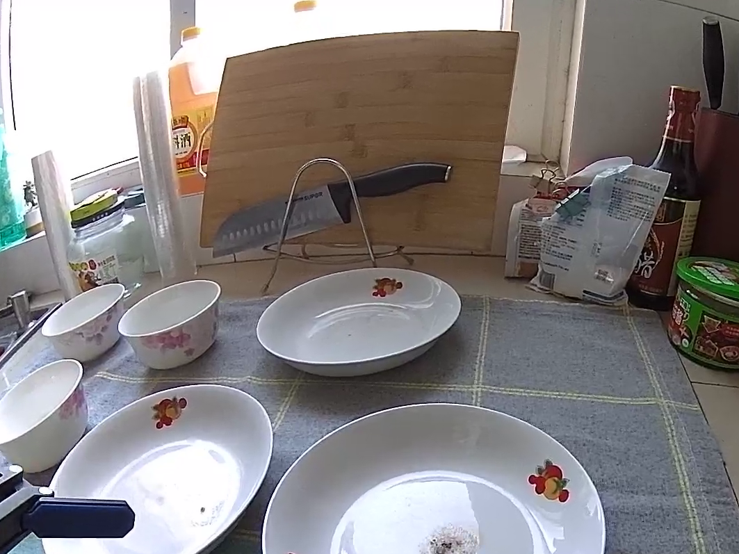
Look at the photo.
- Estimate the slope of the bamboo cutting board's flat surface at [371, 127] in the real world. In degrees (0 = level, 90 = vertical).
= 68 degrees
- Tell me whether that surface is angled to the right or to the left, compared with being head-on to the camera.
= left
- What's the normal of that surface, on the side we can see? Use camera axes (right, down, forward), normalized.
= (-0.34, 0.02, -0.94)
